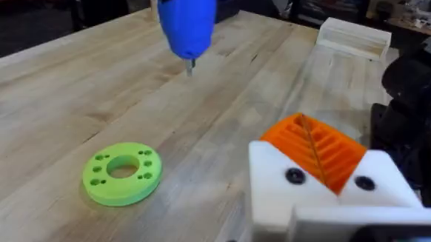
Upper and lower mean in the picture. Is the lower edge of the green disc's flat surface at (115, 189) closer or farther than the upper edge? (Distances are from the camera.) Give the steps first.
Normal (right, down, forward): (0.07, -0.74, -0.67)
Result: Closer.
